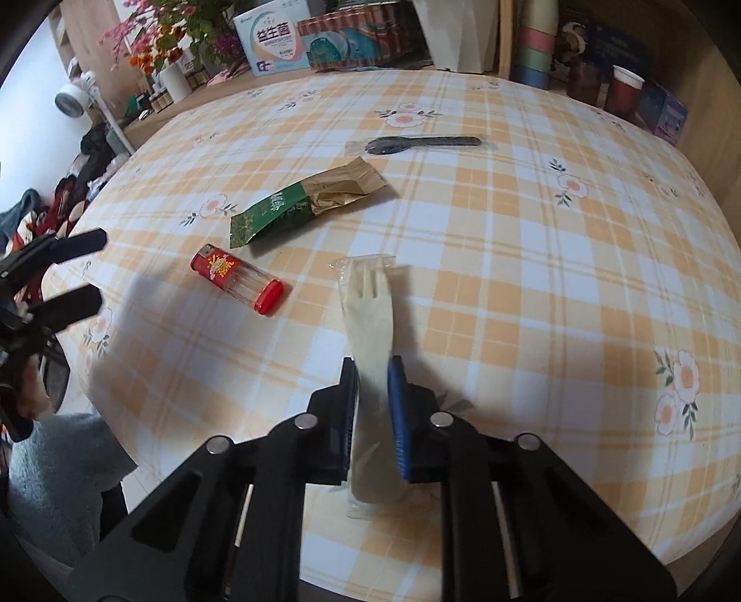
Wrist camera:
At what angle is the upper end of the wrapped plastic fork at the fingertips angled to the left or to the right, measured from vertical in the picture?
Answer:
2° to the left
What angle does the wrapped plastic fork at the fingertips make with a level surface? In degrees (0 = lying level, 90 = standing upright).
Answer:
3°
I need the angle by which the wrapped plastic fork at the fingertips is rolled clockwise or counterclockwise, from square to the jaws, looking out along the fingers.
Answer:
2° counterclockwise
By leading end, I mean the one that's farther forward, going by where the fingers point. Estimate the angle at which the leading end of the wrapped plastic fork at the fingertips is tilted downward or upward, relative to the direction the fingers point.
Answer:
48° upward
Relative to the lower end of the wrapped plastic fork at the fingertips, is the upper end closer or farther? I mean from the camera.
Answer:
Farther
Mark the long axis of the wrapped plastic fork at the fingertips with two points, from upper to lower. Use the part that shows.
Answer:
(x=367, y=255) and (x=374, y=503)
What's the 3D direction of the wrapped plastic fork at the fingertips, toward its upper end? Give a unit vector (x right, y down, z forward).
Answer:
(-0.03, -0.90, 0.44)
